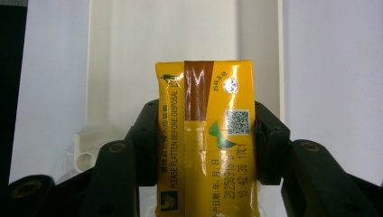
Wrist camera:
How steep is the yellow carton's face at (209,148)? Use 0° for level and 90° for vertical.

3 degrees.

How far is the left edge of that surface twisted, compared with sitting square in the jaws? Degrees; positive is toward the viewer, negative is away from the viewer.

2

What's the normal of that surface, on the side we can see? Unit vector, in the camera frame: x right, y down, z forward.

[0.04, -0.03, -1.00]

